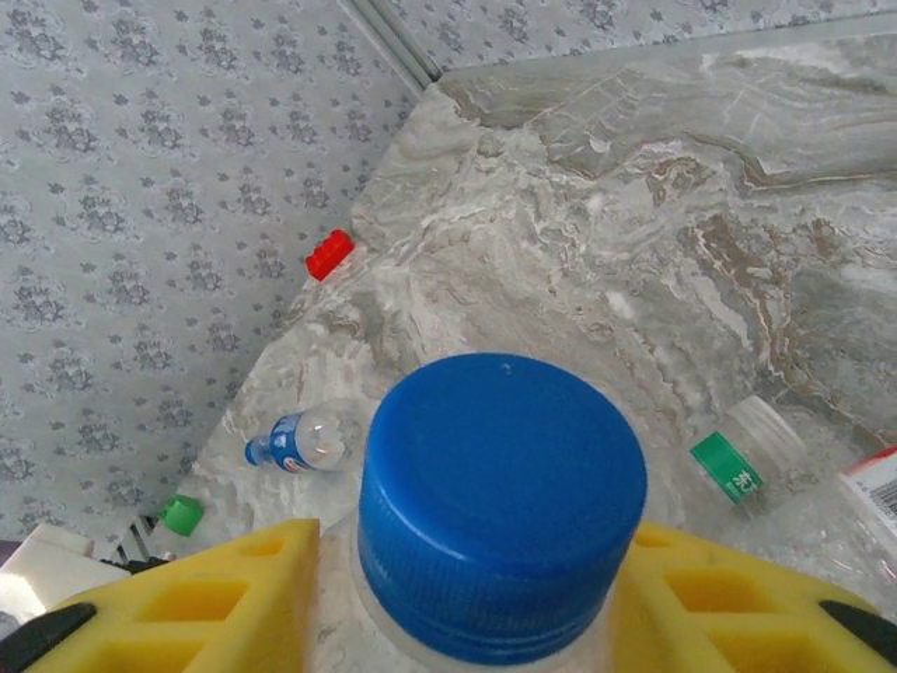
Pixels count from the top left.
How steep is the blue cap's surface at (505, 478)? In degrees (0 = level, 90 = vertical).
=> 40°
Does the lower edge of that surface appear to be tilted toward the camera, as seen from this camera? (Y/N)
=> Y
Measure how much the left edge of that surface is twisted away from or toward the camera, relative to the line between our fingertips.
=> 3° toward the camera
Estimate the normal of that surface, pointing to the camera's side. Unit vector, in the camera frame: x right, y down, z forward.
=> x=0.04, y=-0.74, z=-0.68
